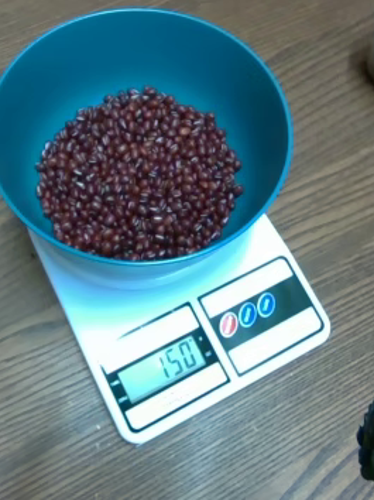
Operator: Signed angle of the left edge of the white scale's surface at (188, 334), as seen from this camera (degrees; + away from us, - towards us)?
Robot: -8
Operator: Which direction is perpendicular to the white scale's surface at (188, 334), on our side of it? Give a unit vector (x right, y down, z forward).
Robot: x=0.13, y=-0.29, z=-0.95
